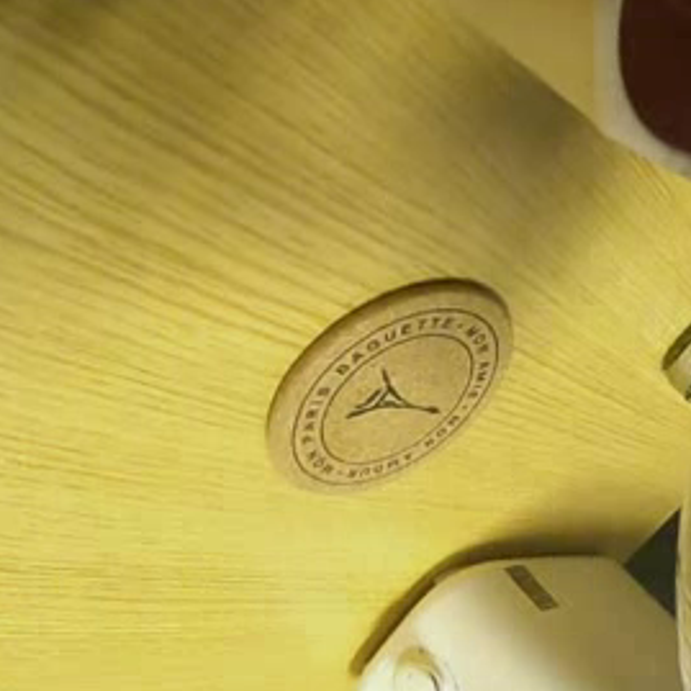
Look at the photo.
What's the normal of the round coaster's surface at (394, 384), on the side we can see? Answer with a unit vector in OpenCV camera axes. (0.52, 0.49, -0.70)
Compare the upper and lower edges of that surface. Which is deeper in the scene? lower
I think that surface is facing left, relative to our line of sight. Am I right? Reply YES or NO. NO
